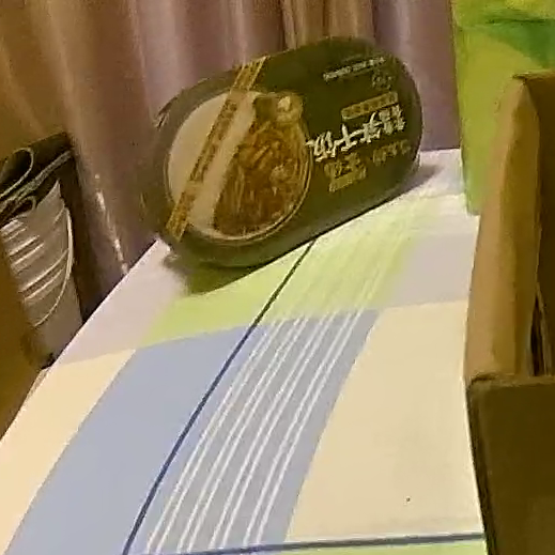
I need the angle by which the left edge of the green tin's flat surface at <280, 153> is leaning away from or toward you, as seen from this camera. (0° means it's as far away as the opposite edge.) Toward me by 31 degrees
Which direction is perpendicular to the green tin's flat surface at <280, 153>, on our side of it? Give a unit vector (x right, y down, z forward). x=0.50, y=-0.08, z=-0.86
